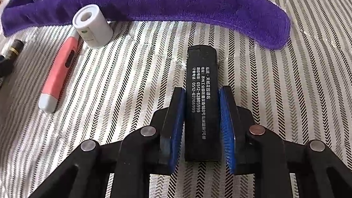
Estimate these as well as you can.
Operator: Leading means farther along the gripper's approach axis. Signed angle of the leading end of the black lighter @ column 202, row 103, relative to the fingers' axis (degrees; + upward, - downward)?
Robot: 38
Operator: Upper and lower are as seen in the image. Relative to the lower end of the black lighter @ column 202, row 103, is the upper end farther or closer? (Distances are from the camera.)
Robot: Farther.
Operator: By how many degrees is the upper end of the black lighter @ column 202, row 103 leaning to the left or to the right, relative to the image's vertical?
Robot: 1 degree left.
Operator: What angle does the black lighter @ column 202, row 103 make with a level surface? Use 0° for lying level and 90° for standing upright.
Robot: 3 degrees.
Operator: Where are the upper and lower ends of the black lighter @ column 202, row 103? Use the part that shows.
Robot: column 201, row 45 and column 202, row 161
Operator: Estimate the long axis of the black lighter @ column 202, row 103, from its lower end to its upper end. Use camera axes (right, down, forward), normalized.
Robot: [0.05, -0.93, 0.36]
